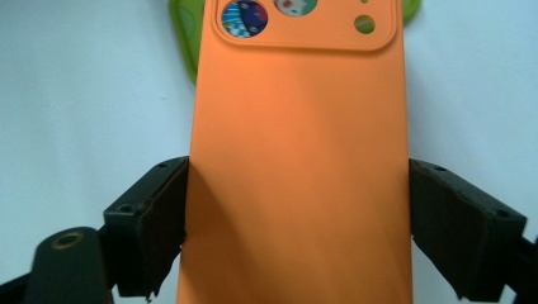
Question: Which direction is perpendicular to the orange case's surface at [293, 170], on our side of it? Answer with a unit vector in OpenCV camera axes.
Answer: (-0.01, -0.15, -0.99)

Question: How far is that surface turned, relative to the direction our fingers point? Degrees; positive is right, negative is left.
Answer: -1

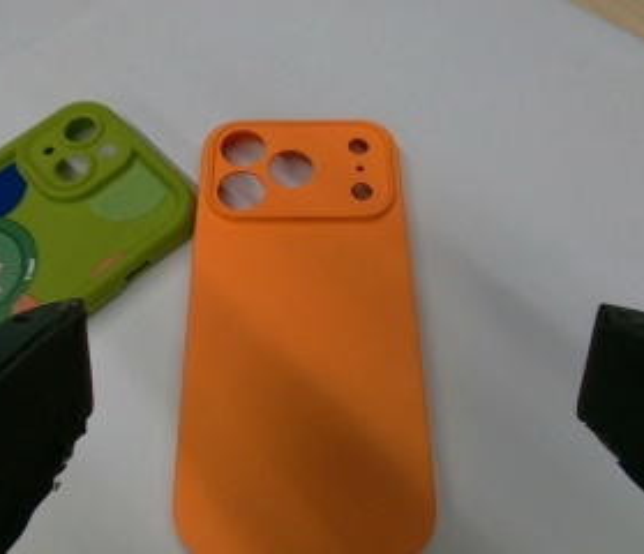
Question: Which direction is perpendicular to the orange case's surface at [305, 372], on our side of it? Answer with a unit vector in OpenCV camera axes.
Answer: (0.04, -0.39, -0.92)

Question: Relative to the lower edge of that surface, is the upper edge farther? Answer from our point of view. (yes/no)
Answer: yes

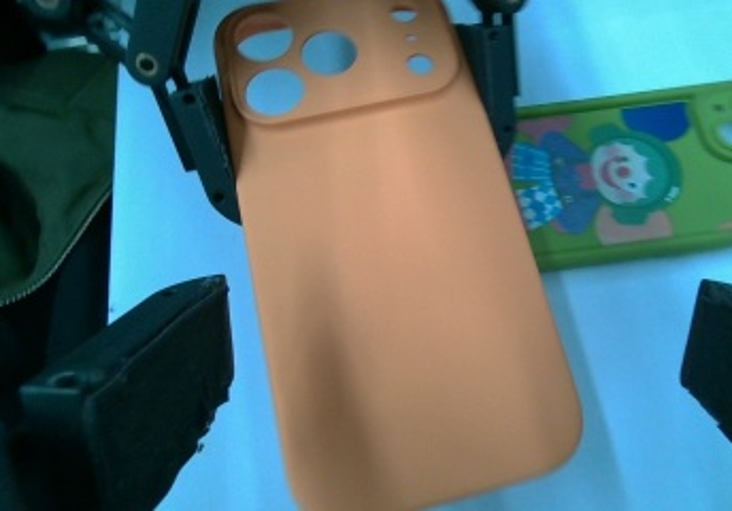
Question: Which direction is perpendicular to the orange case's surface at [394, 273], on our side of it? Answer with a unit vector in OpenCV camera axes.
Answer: (-0.05, -0.25, -0.97)

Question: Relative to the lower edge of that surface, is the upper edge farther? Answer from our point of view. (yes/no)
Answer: yes

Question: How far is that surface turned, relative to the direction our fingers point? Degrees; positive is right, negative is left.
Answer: 3

